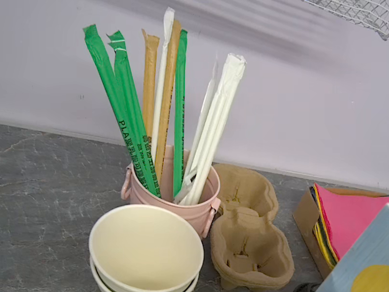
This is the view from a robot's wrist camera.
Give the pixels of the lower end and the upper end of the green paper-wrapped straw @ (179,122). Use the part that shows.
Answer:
(177,201) and (181,29)
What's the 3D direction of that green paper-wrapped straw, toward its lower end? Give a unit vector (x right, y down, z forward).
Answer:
(-0.06, 1.00, 0.00)
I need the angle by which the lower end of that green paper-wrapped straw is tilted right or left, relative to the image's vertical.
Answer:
left by 1°
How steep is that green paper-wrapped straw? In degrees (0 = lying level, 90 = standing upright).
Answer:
57°
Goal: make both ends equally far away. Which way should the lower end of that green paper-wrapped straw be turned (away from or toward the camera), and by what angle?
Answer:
turn it away from the camera by 3°
